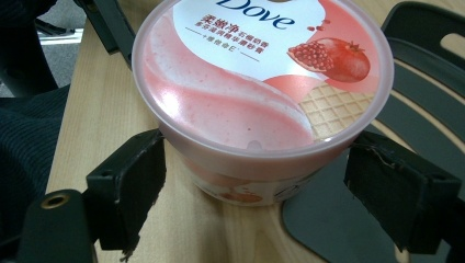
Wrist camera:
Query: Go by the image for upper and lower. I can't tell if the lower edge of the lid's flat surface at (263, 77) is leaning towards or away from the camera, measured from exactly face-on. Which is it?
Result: towards the camera
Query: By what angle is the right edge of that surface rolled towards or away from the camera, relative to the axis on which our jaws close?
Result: 0 degrees
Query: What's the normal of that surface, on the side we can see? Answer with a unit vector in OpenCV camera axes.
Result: (0.01, -0.43, -0.90)
